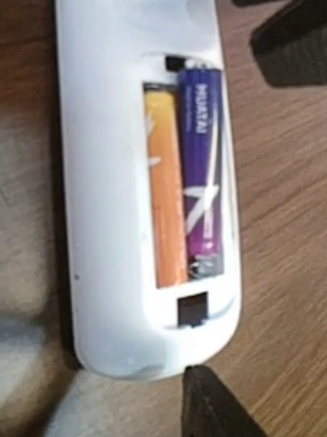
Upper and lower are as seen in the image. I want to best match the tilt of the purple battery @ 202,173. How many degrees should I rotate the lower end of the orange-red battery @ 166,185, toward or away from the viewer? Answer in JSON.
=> {"turn": "away", "degrees": 5}
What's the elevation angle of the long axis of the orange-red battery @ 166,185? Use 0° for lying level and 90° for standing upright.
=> 0°
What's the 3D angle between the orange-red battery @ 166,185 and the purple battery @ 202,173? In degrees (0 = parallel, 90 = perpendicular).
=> 6°
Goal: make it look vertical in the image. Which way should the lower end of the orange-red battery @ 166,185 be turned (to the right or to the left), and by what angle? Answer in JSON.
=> {"turn": "left", "degrees": 4}
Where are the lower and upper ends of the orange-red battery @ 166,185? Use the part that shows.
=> 171,286 and 157,84
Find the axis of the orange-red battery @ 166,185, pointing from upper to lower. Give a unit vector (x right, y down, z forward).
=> (0.07, 1.00, 0.04)
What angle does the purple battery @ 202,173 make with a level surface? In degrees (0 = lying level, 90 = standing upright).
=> 6°
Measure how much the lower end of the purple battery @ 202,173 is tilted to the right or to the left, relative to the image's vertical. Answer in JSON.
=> {"direction": "right", "degrees": 1}
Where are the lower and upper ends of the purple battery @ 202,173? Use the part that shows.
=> 202,278 and 198,67
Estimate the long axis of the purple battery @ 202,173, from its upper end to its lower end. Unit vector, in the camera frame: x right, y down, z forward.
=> (0.01, 0.99, 0.12)
